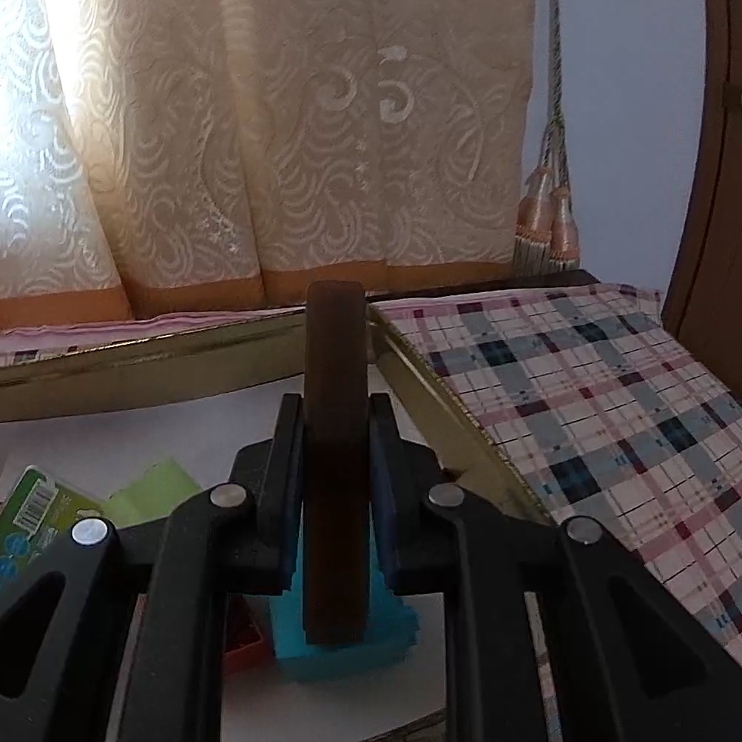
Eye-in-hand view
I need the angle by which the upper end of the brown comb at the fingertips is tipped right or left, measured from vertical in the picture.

0°

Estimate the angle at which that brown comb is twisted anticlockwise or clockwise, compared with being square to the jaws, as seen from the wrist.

0°

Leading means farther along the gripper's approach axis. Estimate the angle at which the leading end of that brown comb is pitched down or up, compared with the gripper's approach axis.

up by 57°

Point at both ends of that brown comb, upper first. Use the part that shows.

(x=336, y=281) and (x=336, y=644)

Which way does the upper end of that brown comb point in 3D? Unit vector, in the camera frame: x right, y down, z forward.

(-0.02, -0.99, 0.14)

